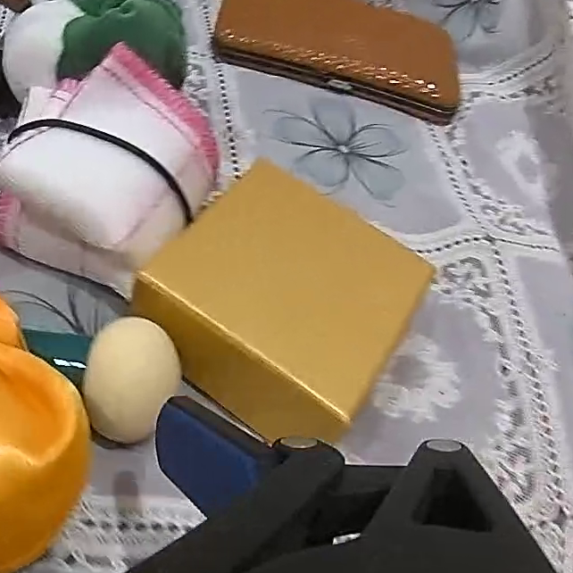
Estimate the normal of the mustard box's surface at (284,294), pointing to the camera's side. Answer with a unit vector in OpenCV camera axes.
[0.27, -0.62, -0.73]
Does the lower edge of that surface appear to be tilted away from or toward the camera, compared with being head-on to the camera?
toward the camera
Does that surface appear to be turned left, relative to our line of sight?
no
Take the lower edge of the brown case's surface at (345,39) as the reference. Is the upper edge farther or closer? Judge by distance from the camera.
farther
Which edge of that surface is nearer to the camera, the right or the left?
the left edge
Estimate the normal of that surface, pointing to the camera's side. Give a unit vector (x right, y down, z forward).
[0.22, -0.50, -0.84]
